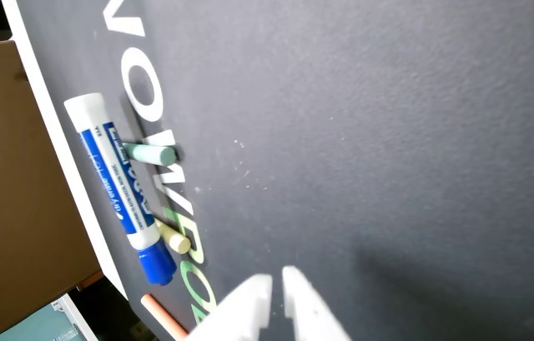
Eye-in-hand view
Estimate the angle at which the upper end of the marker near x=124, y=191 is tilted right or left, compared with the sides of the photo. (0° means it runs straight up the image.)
left by 24°

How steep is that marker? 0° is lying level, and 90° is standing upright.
2°

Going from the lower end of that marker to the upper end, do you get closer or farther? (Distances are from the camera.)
closer

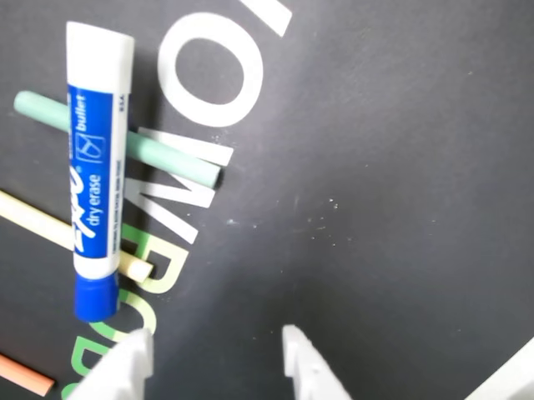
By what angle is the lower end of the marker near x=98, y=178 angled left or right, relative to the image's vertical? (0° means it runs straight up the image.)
left by 2°

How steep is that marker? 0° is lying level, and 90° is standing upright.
2°

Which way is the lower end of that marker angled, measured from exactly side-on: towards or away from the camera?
away

